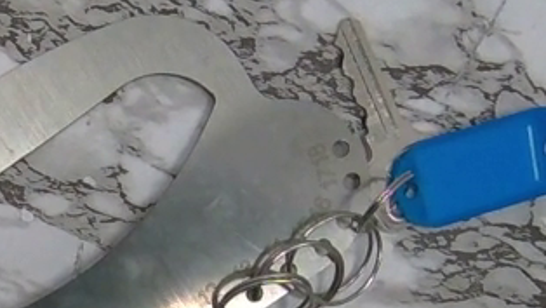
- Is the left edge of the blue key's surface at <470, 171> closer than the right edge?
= yes
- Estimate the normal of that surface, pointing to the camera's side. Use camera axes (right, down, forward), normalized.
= (0.41, -0.09, -0.91)
